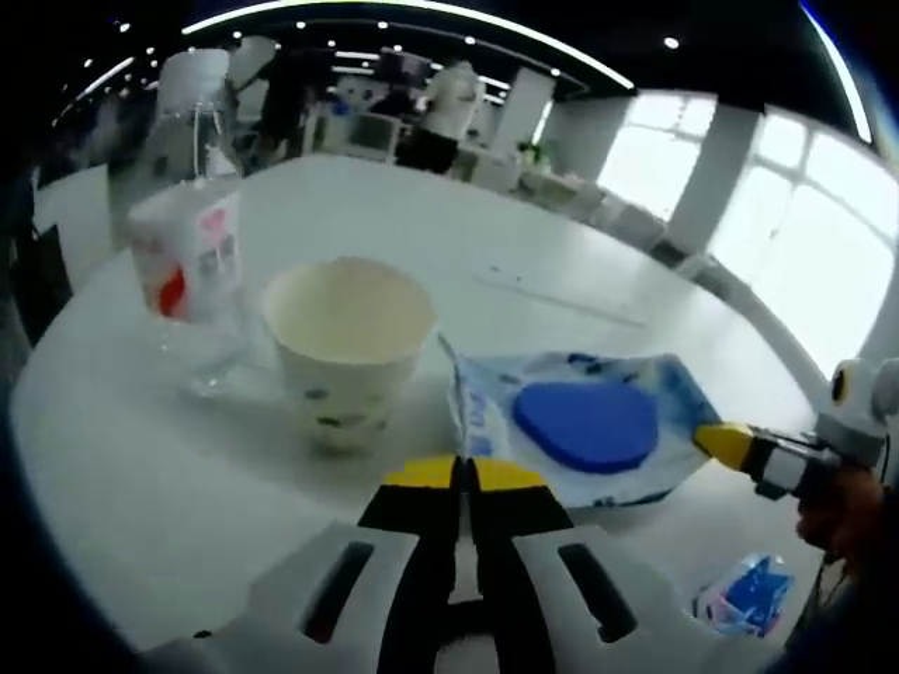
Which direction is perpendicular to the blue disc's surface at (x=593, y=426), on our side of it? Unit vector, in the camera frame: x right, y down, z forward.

x=0.14, y=-0.82, z=-0.55

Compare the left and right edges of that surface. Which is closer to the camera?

left

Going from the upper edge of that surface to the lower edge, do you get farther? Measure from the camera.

no

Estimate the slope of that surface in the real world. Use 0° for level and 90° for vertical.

9 degrees

